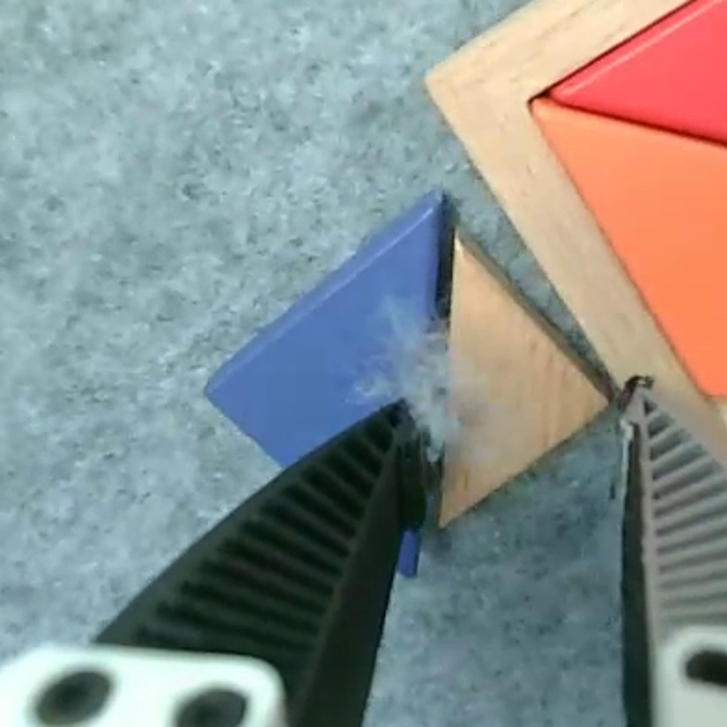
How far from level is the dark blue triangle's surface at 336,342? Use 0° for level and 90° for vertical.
1 degree
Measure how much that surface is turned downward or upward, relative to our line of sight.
down by 29 degrees
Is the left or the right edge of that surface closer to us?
right
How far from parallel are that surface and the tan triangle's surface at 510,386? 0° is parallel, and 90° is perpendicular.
1 degree
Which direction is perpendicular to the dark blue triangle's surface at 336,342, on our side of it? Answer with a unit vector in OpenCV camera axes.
x=-0.14, y=0.50, z=-0.86
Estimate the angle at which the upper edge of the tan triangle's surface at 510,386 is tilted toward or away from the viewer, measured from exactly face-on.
toward by 32 degrees
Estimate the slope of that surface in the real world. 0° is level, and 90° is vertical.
0 degrees
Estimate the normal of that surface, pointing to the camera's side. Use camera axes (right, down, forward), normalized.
x=-0.14, y=0.50, z=-0.85
